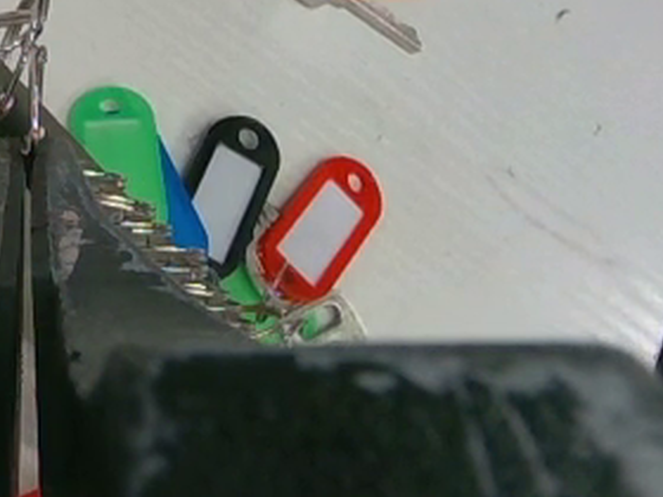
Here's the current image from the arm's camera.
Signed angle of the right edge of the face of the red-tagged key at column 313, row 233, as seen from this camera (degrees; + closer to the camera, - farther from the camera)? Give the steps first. Normal (right, down, forward): [0.54, -0.21, -0.82]
Result: -32
